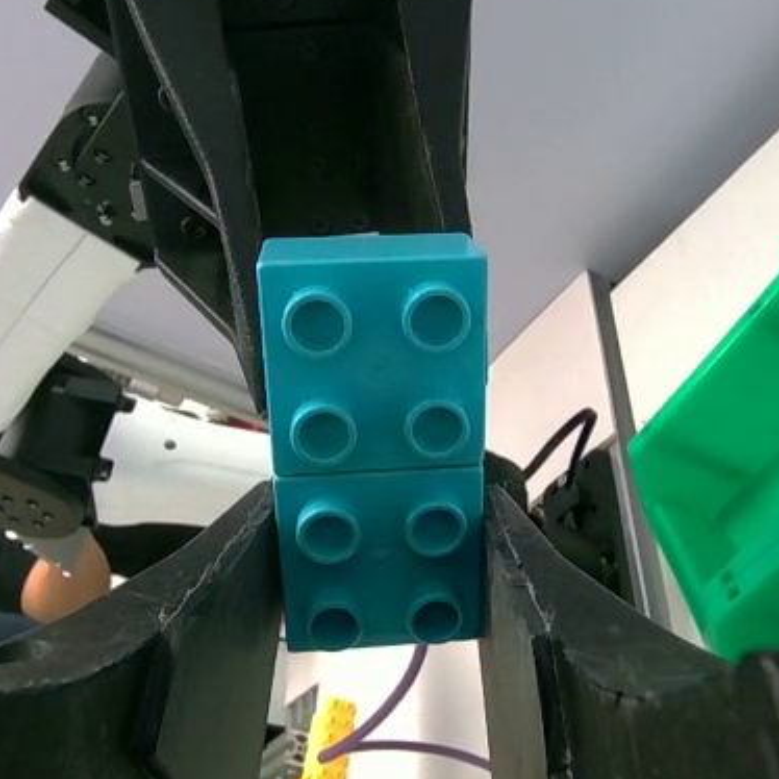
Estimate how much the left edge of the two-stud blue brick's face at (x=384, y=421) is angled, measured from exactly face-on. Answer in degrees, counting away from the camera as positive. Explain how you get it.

Normal (right, down, forward): [0.03, 0.31, -0.95]
Result: -2

